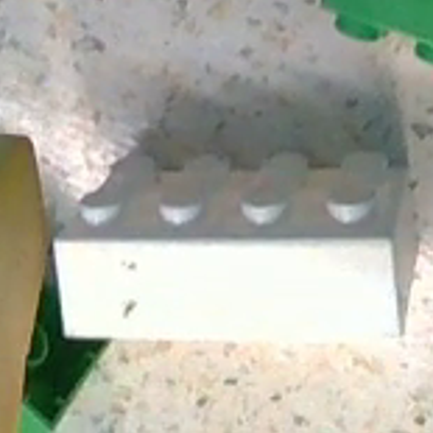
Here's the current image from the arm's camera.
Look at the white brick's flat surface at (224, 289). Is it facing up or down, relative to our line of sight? down
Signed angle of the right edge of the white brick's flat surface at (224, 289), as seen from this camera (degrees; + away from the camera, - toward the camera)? -17
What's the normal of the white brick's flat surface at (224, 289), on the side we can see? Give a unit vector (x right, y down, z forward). [-0.27, 0.41, -0.87]
